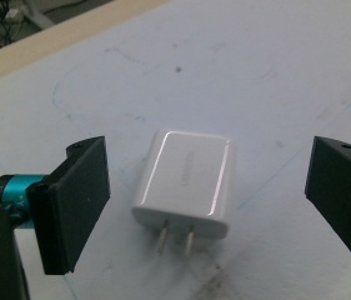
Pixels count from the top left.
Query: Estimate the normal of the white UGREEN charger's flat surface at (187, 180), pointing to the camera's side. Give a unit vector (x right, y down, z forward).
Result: [-0.04, -0.60, -0.80]
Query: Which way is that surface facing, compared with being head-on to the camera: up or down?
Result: up
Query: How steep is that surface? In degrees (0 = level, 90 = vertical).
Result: 0°
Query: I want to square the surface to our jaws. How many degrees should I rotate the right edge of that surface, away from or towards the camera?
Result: turn it away from the camera by 1°
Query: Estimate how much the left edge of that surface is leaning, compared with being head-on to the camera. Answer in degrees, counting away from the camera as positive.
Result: 0
